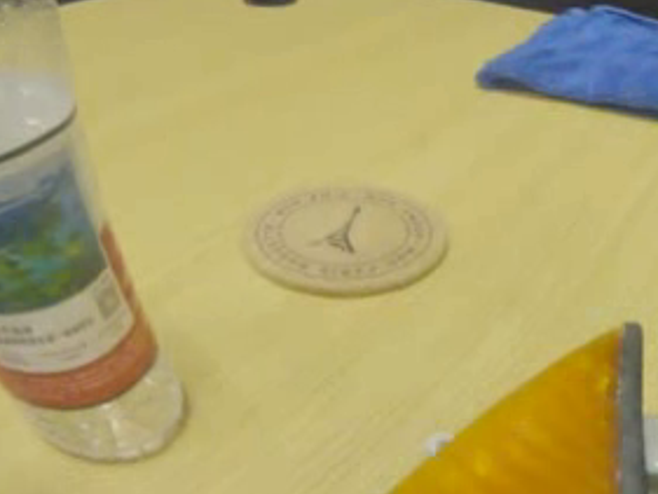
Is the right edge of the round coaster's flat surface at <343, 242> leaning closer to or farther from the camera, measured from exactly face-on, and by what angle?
closer to the camera by 7°
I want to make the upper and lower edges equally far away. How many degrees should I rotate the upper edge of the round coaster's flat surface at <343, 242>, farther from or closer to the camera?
turn it closer to the camera by 55°
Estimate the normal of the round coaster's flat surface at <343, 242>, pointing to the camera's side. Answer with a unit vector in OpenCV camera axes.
x=-0.07, y=-0.82, z=-0.57
